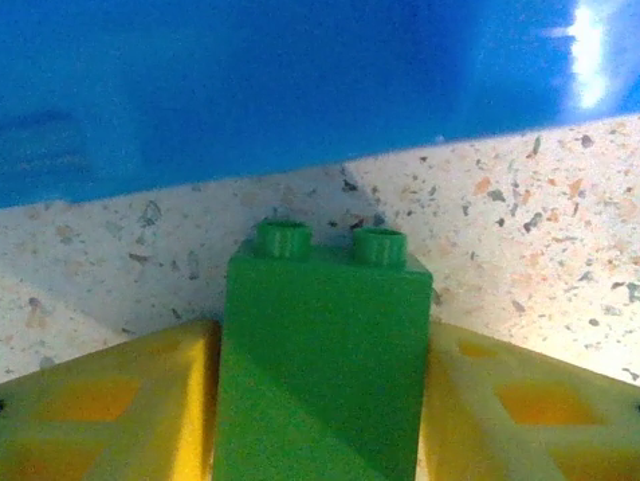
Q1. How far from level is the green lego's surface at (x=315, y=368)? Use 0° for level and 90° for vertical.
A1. 4 degrees.

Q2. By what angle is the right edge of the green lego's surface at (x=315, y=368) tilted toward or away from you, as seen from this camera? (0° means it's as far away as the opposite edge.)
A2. 0 degrees.

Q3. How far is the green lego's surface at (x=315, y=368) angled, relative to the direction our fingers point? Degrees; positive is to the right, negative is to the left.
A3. 0

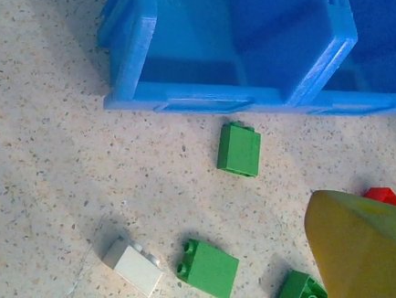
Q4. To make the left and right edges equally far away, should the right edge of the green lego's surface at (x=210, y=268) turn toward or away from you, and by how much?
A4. Turn it 30 degrees toward me.

